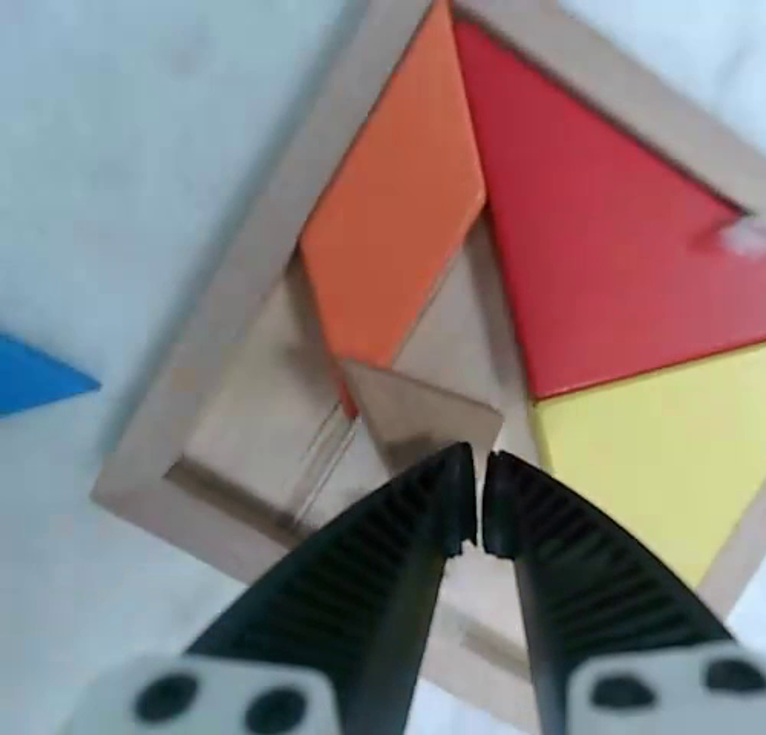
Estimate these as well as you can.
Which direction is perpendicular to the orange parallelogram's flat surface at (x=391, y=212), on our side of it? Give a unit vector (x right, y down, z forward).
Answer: x=-0.07, y=0.19, z=-0.98
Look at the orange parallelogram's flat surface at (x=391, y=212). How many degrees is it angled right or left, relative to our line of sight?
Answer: 4° left
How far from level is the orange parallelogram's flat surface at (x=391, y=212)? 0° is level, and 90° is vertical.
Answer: 4°
